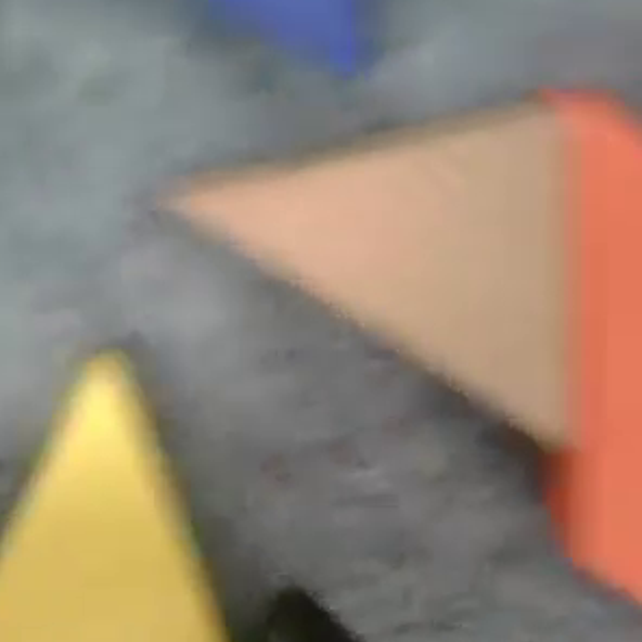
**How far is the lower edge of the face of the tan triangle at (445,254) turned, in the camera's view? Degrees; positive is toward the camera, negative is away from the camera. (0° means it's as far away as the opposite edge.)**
-15

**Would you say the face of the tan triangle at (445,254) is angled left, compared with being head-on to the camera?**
No

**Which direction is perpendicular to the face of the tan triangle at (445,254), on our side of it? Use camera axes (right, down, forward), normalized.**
[0.24, 0.30, -0.92]

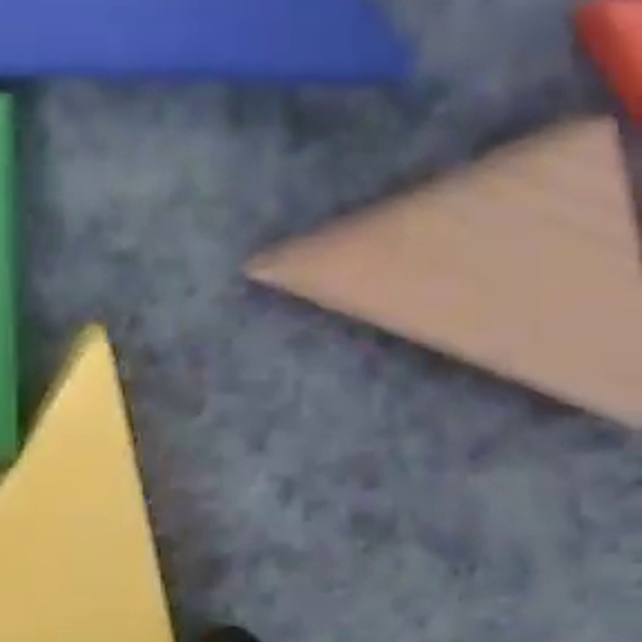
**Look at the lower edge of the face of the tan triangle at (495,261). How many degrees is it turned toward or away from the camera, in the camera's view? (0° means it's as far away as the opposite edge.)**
Away by 6 degrees

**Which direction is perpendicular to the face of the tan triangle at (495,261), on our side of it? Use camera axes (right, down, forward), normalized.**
[0.30, 0.14, -0.95]

